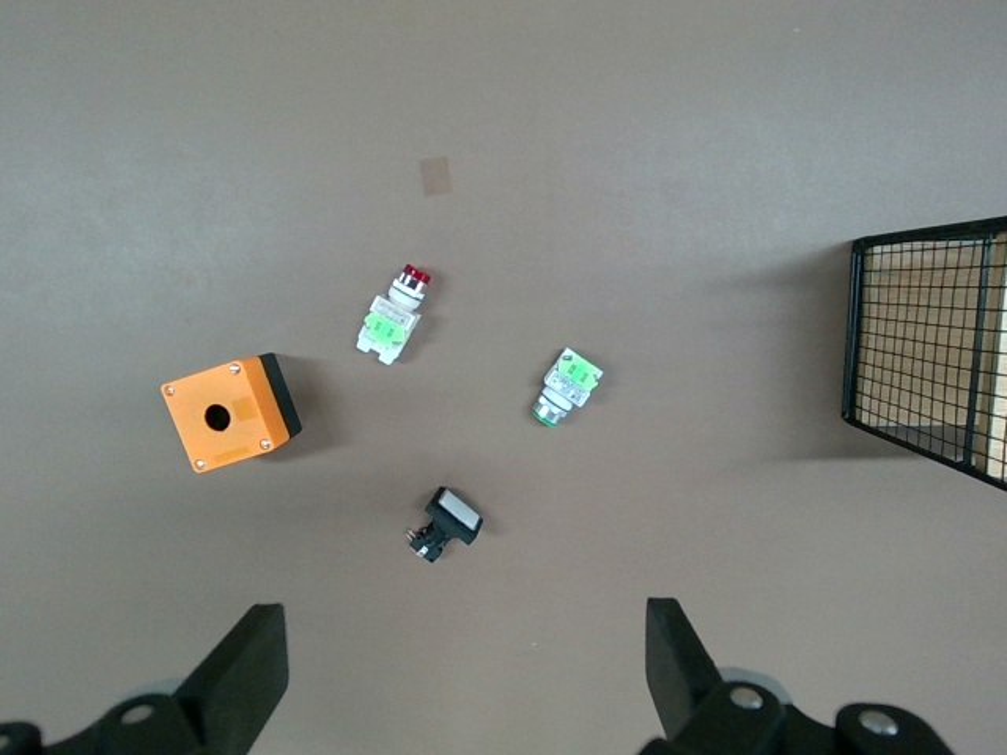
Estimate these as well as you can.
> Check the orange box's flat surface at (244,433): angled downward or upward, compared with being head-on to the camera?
Downward.
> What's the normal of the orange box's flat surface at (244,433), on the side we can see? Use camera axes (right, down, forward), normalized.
x=-0.04, y=0.17, z=-0.99
